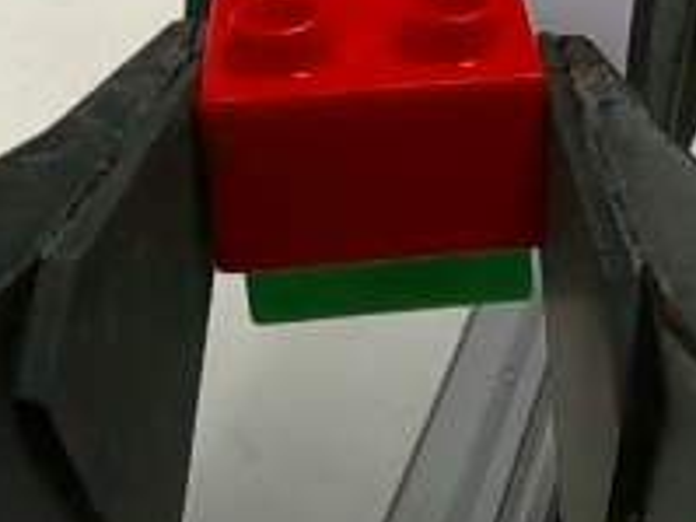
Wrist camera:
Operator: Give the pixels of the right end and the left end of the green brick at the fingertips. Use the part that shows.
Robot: (532, 276) and (249, 299)
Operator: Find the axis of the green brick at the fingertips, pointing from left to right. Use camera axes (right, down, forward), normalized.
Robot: (0.99, -0.07, -0.08)
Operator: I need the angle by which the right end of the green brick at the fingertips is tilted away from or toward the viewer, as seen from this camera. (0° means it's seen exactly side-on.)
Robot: Toward the viewer by 3°.
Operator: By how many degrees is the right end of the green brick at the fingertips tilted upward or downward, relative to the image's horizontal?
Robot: Upward by 5°.
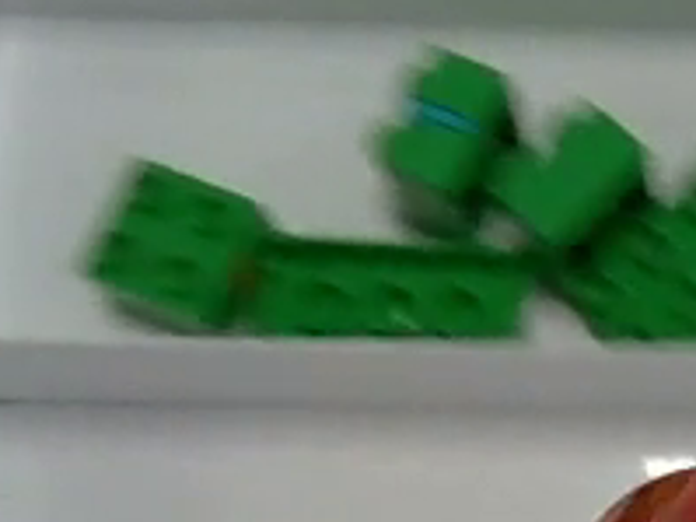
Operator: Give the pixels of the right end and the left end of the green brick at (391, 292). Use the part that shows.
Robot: (533, 300) and (240, 284)
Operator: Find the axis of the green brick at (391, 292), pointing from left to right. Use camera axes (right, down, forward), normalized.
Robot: (0.96, 0.01, -0.27)
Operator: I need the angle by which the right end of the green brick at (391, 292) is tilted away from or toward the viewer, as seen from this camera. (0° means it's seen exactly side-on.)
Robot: Toward the viewer by 14°.
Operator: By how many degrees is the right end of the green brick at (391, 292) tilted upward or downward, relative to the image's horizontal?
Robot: Downward by 3°.
